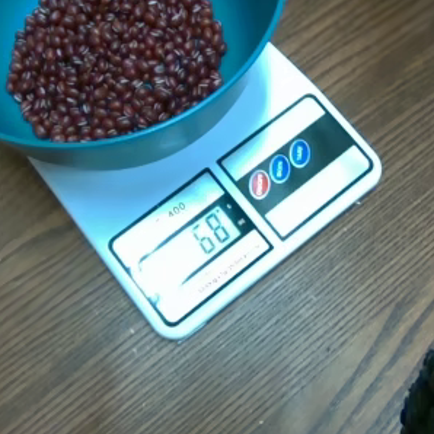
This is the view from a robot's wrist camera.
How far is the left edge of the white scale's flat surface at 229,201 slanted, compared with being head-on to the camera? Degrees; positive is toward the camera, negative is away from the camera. 5
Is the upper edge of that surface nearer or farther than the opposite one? Farther.
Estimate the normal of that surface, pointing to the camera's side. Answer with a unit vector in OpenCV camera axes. x=0.06, y=-0.24, z=-0.97
